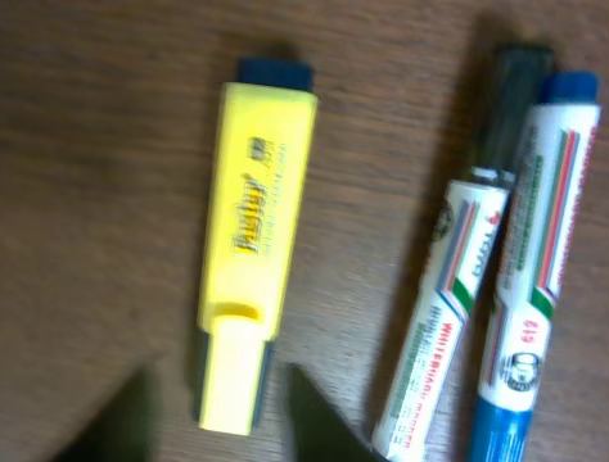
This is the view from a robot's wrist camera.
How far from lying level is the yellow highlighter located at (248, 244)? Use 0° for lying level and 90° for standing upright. 0°
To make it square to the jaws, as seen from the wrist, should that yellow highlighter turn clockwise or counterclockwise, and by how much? turn it counterclockwise by 6°
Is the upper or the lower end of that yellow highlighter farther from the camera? lower
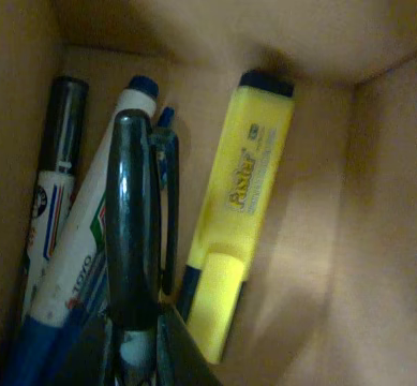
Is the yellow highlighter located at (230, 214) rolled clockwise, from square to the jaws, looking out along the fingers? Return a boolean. true
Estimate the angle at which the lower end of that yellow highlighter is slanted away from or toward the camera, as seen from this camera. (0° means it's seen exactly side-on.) toward by 6°
